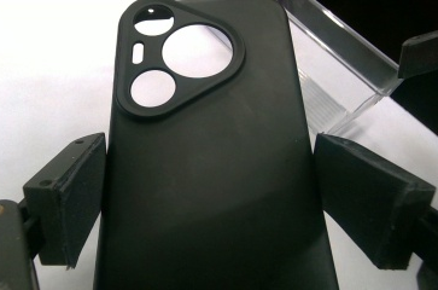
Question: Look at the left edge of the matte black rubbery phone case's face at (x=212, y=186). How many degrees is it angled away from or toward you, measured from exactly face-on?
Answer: Toward me by 1 deg.

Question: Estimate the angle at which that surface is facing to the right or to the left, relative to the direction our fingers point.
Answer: To the left by 7 deg.

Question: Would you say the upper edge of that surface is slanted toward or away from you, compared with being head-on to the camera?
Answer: Away from me.

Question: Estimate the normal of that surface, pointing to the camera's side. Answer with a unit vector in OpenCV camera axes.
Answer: [0.03, -0.31, -0.95]

